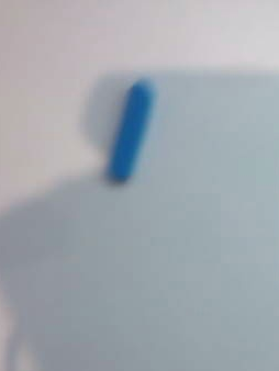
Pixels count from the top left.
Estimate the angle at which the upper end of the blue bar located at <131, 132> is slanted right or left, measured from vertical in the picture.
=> 15 deg right
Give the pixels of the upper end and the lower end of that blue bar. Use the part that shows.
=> <145, 80> and <118, 182>
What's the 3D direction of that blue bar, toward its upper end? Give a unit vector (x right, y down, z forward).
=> [0.27, -0.96, -0.01]
